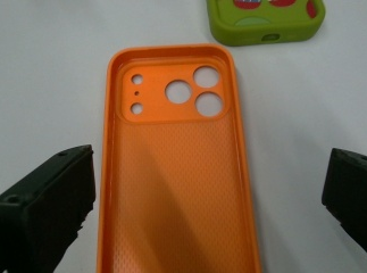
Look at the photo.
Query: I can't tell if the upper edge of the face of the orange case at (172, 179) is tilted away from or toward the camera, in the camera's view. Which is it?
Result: away from the camera
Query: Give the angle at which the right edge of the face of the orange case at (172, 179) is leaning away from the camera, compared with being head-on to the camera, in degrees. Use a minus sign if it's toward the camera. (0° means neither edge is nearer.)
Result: -5
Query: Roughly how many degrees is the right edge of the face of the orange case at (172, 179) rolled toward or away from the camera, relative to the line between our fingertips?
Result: 3 deg toward the camera
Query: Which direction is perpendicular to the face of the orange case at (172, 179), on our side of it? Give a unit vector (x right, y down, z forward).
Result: x=-0.05, y=-0.34, z=-0.94
